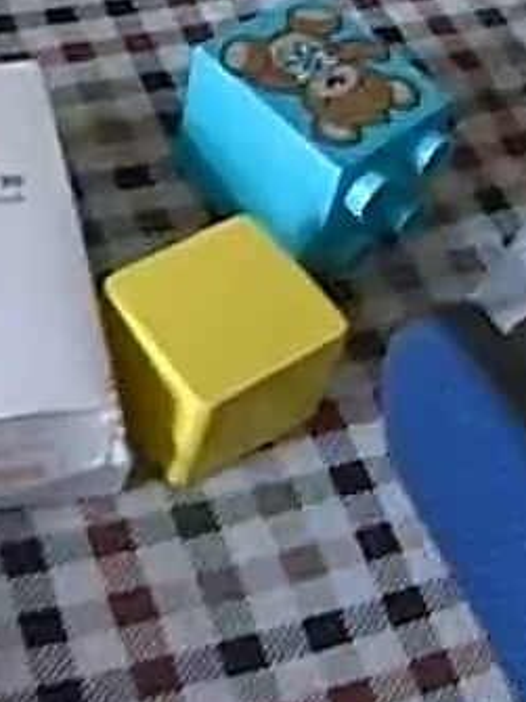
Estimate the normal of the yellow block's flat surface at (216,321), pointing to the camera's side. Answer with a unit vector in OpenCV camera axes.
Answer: (0.19, -0.57, -0.80)
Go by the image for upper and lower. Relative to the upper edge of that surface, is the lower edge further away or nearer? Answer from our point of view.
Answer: nearer
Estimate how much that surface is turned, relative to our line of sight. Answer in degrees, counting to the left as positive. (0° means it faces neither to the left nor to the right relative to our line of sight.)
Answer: -12
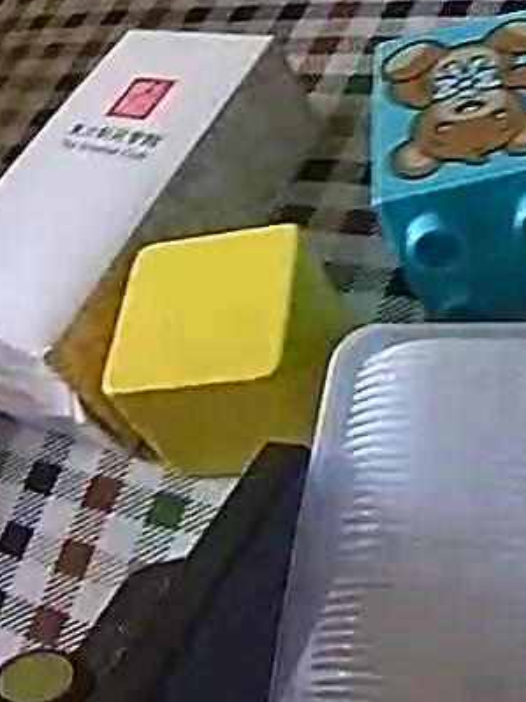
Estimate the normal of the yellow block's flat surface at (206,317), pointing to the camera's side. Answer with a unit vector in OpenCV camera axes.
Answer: (-0.39, -0.56, -0.73)
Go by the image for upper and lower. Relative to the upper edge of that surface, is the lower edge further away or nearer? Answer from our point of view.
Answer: nearer
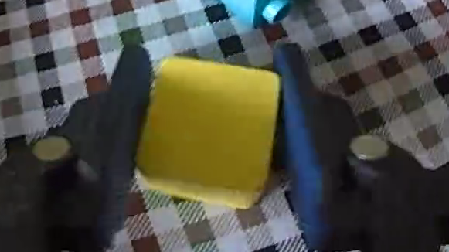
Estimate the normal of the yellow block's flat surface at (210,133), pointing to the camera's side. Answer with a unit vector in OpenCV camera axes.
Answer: (-0.03, -0.19, -0.98)
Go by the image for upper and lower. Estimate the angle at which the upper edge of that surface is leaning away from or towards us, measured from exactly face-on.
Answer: away by 10°
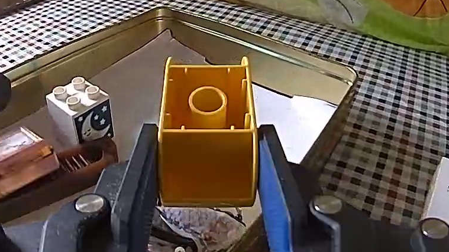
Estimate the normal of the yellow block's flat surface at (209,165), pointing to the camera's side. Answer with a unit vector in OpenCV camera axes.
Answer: (0.08, 0.40, -0.91)
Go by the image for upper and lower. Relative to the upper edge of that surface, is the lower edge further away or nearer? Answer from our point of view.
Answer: further away
